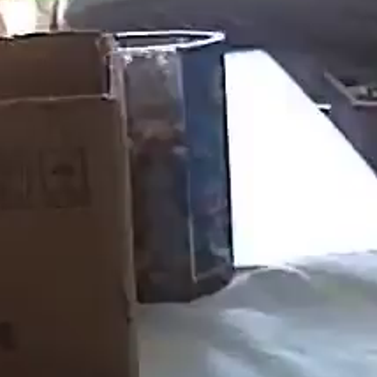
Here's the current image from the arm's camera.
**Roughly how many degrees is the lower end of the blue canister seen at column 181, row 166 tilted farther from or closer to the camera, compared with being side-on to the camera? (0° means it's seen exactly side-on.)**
12° farther from the camera

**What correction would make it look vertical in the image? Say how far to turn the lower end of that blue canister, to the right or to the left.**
turn it 3° to the left

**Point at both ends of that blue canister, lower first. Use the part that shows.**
column 186, row 302 and column 174, row 30

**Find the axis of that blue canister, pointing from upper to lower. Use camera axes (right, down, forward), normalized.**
x=0.04, y=0.97, z=0.22

